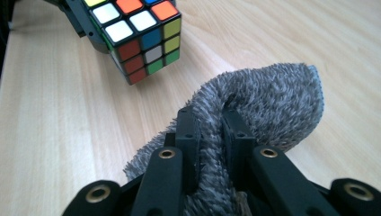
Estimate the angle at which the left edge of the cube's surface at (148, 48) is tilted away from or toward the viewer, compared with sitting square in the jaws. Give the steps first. Normal (right, down, forward): (0.60, 0.74, -0.31)
Line between the fingertips: (1.00, 0.01, 0.01)
Result: 37° toward
